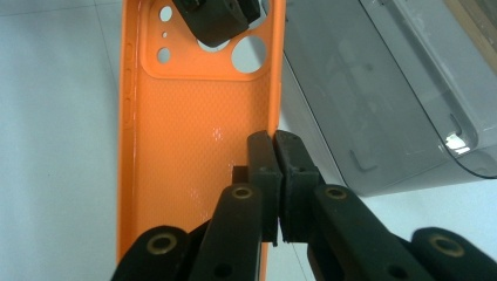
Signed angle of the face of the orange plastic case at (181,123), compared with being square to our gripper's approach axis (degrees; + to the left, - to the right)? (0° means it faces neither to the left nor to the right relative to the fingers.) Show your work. Normal (right, down, forward): [-0.10, 0.02, -0.99]
Fingers: [-0.01, -0.31, 0.95]
Result: 6
